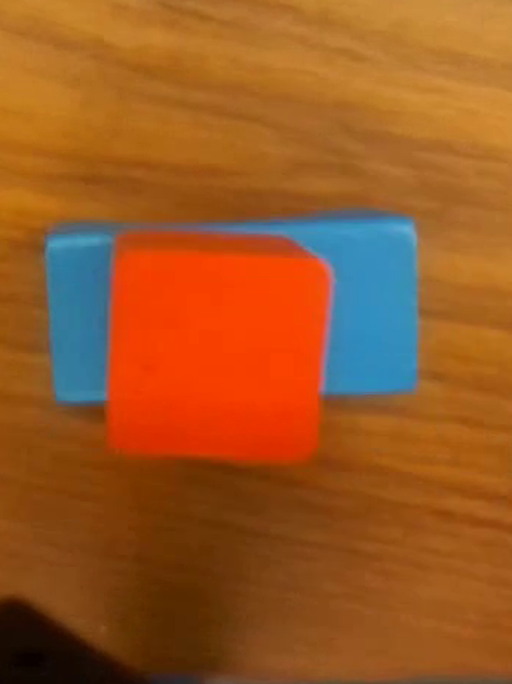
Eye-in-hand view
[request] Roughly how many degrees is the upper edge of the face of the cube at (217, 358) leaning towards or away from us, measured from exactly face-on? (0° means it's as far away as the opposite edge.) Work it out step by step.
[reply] Normal (right, down, forward): x=0.06, y=0.26, z=-0.96
Result: towards us by 16°
